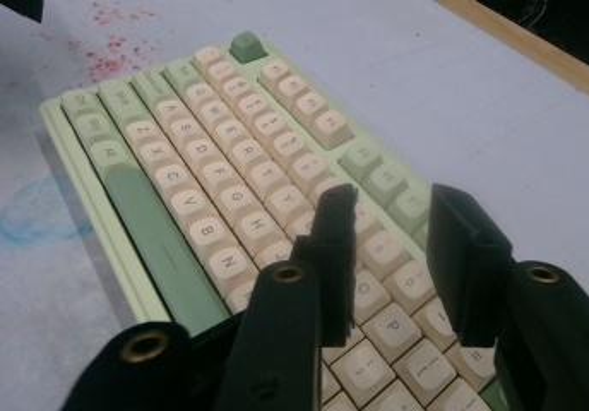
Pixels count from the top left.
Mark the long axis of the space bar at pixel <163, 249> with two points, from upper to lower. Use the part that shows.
<118, 165> and <206, 330>
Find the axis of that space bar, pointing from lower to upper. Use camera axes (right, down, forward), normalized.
[-0.53, -0.67, 0.53]
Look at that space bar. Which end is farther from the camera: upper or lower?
the upper end
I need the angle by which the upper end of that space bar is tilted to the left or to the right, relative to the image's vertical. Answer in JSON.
{"direction": "left", "degrees": 28}
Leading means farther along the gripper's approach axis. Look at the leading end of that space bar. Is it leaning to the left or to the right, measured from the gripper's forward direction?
left
